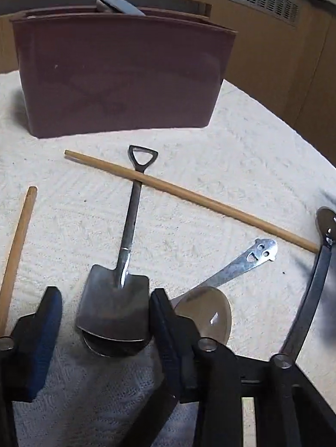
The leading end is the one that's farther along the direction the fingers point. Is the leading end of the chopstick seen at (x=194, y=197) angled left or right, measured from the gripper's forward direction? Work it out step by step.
Ends: left (x=64, y=153); right (x=318, y=250)
Axis, right to left (right, down, forward): (-0.94, -0.35, -0.01)
Fingers: (-0.24, -0.26, 0.93)
Result: left
